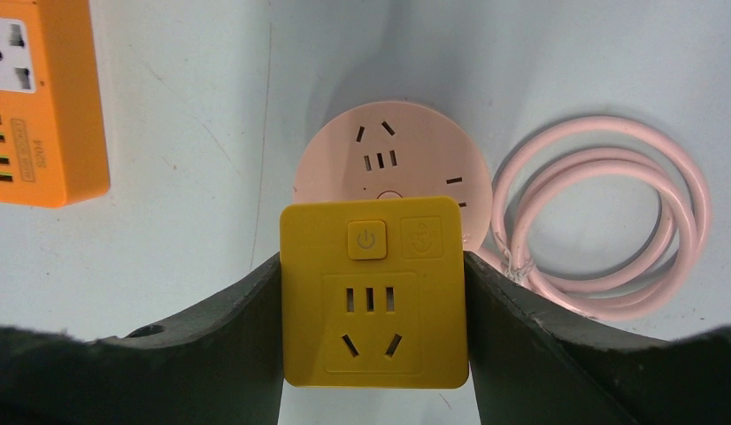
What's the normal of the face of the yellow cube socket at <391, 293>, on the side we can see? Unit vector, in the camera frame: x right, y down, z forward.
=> [-0.13, -0.14, -0.98]
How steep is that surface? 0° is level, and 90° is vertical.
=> 25°
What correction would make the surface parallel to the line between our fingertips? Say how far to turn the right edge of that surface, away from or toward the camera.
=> turn it away from the camera by 6°
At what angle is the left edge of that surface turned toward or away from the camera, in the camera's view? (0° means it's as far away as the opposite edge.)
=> away by 4°
